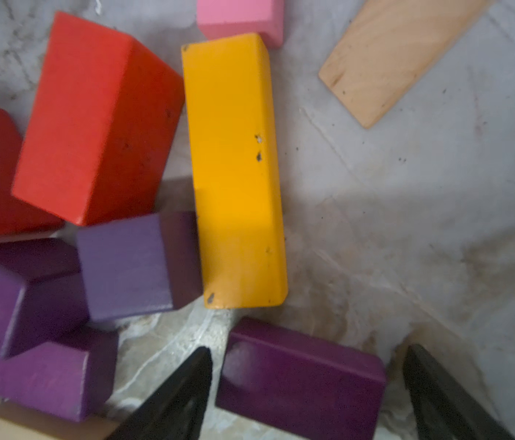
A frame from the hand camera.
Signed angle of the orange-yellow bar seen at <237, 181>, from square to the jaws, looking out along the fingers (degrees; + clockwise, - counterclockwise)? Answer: -3
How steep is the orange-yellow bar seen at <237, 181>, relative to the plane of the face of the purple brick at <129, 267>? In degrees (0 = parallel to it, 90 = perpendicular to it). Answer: 0 degrees
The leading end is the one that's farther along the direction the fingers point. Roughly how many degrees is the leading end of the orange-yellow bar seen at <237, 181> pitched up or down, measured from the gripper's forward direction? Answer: 66 degrees up
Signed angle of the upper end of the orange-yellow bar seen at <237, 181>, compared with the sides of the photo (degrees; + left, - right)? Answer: 3
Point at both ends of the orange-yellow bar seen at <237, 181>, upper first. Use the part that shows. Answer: <229, 30> and <244, 310>
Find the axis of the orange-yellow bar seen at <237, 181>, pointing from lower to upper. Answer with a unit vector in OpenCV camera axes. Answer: x=-0.05, y=-1.00, z=-0.04
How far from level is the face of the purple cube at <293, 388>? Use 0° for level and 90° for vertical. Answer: 2 degrees
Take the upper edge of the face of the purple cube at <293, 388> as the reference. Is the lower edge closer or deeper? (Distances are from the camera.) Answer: deeper
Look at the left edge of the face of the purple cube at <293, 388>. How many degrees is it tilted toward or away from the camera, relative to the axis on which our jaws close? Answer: 8 degrees away
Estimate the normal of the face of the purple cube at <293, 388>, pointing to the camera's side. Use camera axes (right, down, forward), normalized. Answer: x=-0.34, y=0.08, z=-0.94
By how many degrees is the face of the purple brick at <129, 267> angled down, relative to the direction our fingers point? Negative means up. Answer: -23
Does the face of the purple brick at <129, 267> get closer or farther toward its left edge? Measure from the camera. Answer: farther
